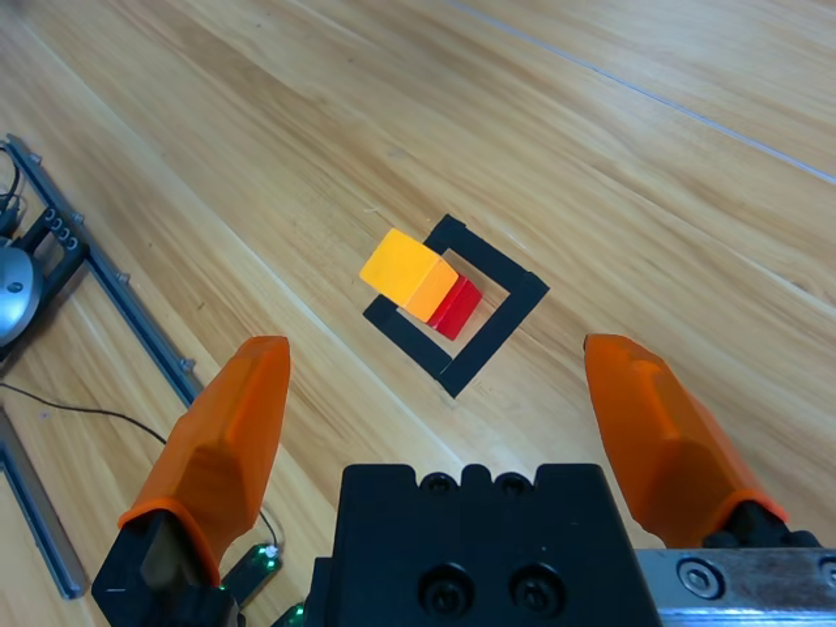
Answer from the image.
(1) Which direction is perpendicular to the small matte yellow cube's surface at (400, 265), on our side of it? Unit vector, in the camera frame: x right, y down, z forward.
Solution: (-0.38, -0.29, -0.88)
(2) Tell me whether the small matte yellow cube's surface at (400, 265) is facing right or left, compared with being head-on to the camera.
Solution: left
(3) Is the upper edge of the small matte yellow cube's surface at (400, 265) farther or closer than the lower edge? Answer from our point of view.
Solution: farther
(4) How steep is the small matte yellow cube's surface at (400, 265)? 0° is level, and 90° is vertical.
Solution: 2°
